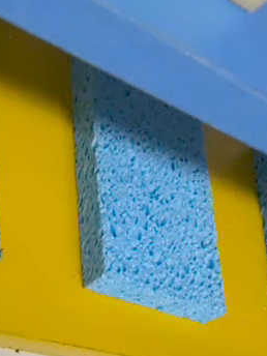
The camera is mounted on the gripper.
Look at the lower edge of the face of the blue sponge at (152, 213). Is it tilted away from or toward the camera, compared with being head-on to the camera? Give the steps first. Normal (right, down, forward): (0.68, -0.44, -0.59)
Result: toward
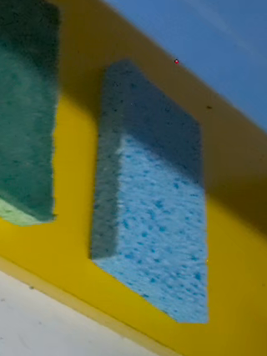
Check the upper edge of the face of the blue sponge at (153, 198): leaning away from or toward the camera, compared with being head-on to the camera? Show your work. Normal (right, down, forward): (0.86, -0.22, -0.47)
Result: away
